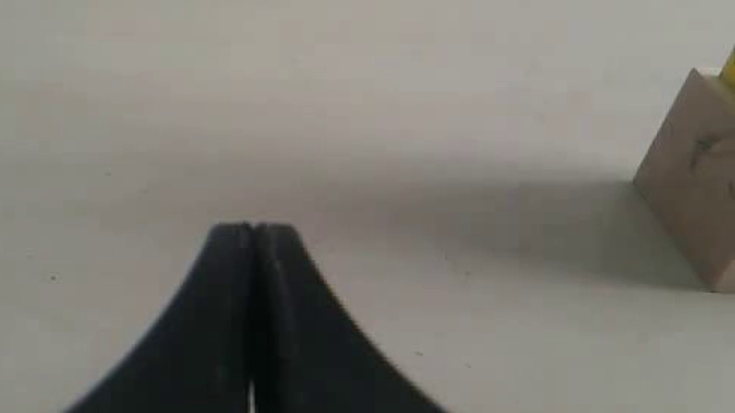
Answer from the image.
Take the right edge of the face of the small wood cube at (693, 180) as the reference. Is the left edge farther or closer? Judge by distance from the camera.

farther

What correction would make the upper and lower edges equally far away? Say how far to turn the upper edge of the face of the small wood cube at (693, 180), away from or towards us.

turn it 2 degrees towards us

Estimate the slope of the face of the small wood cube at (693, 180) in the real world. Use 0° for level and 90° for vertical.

89 degrees

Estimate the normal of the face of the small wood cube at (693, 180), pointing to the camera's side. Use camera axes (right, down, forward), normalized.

x=-0.96, y=-0.03, z=-0.27

